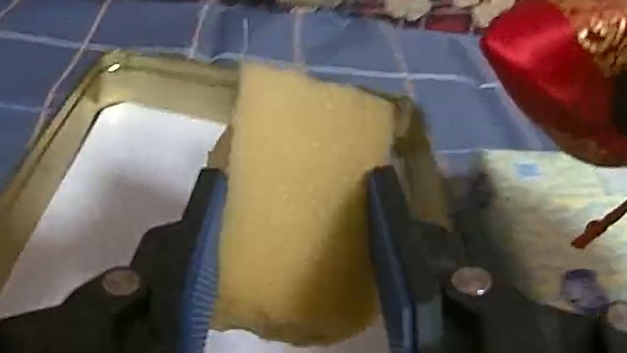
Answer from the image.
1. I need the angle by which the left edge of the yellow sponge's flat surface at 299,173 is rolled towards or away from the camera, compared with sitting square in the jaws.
12 degrees towards
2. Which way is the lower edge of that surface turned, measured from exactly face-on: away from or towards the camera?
towards
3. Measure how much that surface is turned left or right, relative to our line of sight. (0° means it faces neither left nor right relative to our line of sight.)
14 degrees right
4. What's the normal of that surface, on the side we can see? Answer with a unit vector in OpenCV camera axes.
(0.25, -0.42, -0.87)
